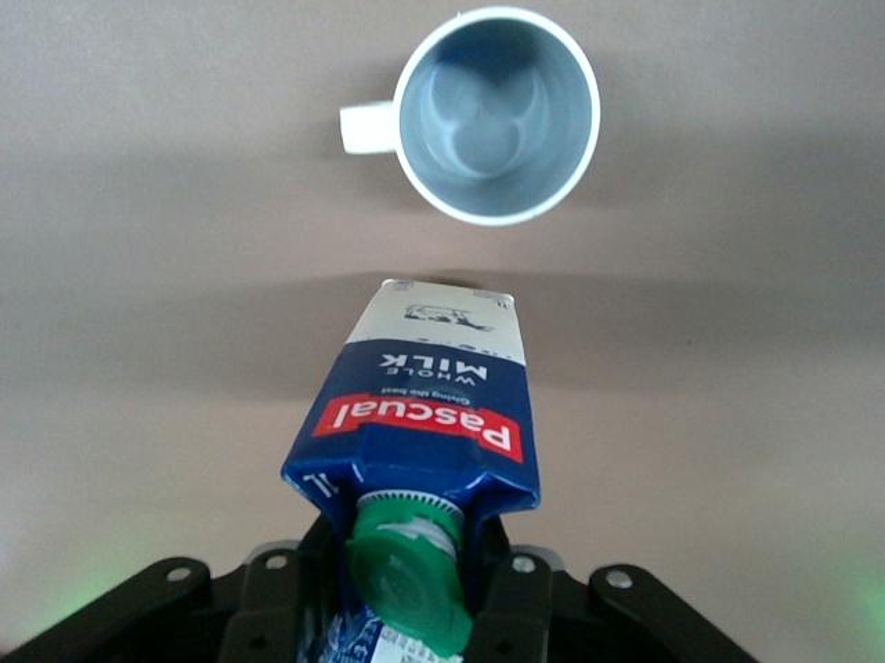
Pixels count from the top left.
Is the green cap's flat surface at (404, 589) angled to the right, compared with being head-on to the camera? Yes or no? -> No.
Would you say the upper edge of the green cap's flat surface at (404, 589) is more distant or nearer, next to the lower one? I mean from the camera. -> Nearer.
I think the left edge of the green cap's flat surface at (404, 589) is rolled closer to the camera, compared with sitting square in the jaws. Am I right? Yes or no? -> No.
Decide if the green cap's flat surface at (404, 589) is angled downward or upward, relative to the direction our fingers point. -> Down.
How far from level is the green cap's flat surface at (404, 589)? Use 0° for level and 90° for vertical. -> 18 degrees.
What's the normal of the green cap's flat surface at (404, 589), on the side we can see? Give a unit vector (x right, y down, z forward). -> (-0.33, 0.31, -0.89)
